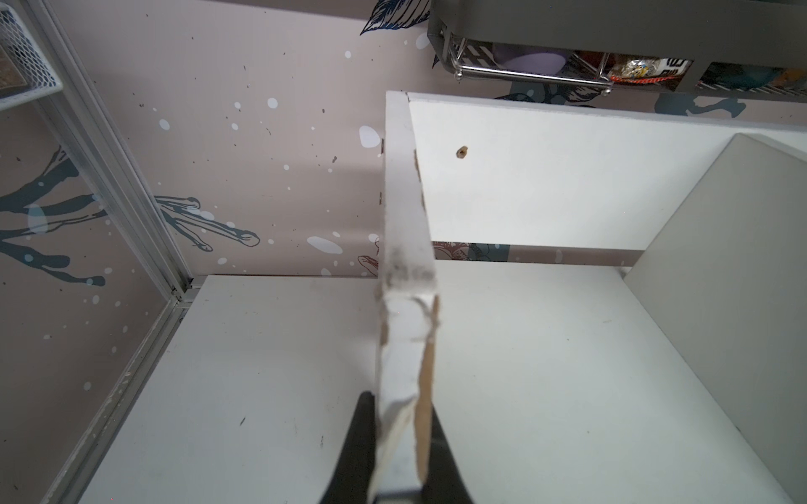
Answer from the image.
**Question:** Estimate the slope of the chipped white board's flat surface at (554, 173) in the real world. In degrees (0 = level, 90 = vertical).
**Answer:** 89 degrees

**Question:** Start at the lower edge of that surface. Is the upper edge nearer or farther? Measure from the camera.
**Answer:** Nearer

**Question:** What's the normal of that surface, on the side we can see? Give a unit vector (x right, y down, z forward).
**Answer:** [0.06, 0.67, -0.74]

